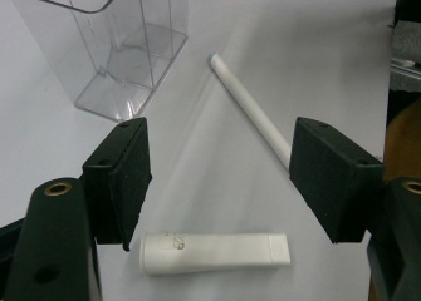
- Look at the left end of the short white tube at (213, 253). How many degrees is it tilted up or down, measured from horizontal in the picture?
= down by 2°
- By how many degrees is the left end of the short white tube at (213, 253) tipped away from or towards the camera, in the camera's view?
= towards the camera by 7°
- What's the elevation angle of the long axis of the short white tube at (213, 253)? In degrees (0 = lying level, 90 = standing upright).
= 2°
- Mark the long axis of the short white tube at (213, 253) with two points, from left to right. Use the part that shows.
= (140, 255) and (287, 250)
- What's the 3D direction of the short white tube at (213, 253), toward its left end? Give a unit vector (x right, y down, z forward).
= x=-0.99, y=0.00, z=-0.11
